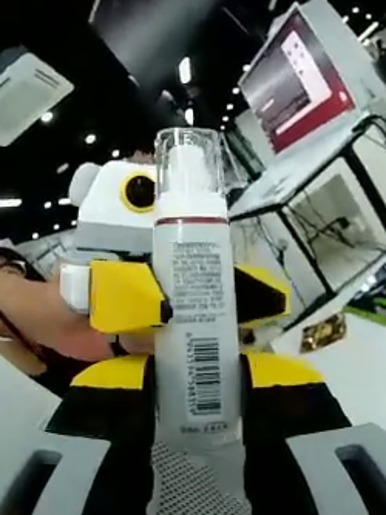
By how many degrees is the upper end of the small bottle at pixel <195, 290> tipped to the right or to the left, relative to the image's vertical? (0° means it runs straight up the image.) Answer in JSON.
{"direction": "left", "degrees": 2}
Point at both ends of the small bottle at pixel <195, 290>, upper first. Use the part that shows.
<190, 128> and <200, 451>
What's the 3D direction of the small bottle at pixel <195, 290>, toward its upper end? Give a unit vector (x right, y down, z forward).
(-0.03, -0.98, 0.20)
